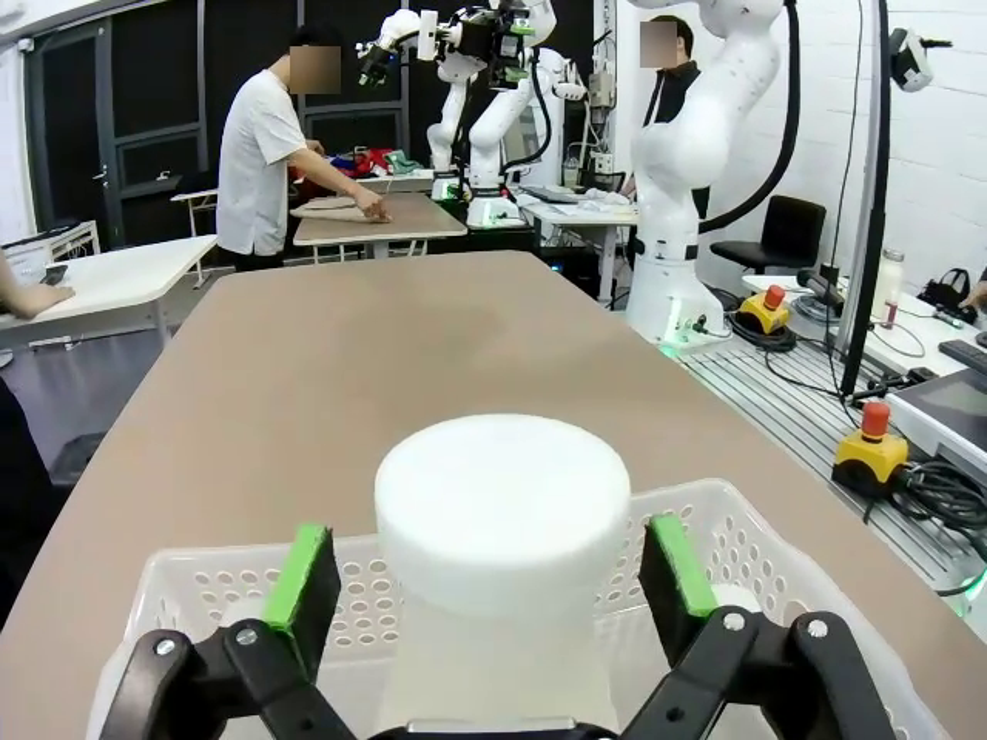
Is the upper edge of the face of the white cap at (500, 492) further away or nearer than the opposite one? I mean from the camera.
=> further away
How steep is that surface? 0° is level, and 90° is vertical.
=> 3°
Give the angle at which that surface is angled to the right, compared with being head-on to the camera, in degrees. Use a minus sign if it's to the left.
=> 1
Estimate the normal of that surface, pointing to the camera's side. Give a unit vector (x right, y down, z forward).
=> (0.00, -0.89, -0.45)
